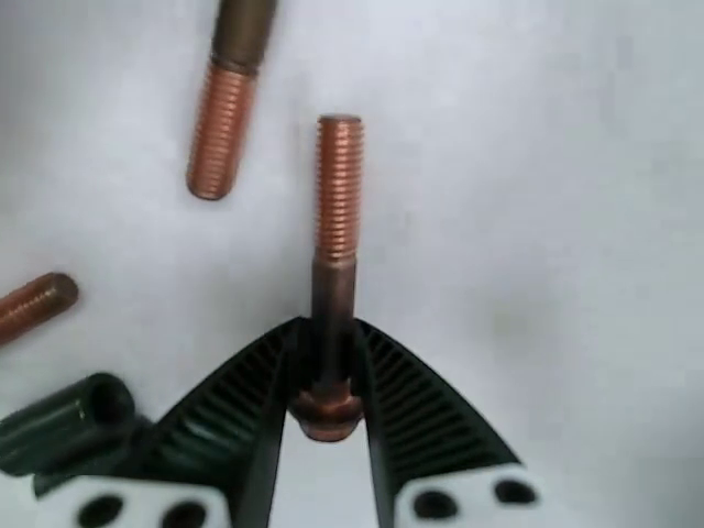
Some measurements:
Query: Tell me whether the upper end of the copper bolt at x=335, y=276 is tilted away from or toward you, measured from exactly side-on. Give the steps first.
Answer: Ends: upper x=344, y=114; lower x=325, y=440
Axis, lower to upper (right, down, forward): x=0.06, y=-0.93, z=-0.36
Result: Toward
